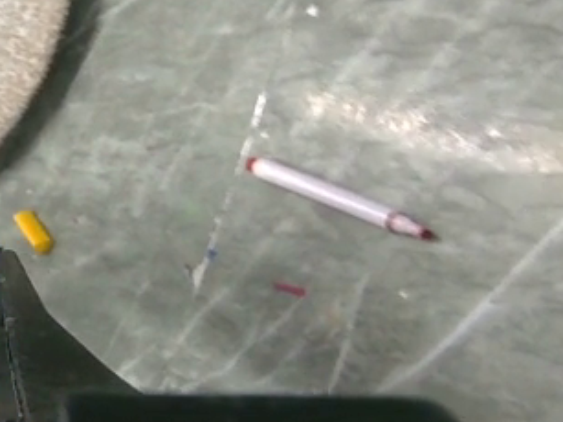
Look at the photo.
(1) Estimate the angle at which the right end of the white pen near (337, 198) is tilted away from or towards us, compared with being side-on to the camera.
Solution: 29° towards
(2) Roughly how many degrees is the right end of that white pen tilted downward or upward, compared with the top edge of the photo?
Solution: 22° down
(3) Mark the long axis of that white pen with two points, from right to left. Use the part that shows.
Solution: (437, 237) and (247, 162)
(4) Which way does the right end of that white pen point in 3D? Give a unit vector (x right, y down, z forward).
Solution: x=0.77, y=0.36, z=-0.52
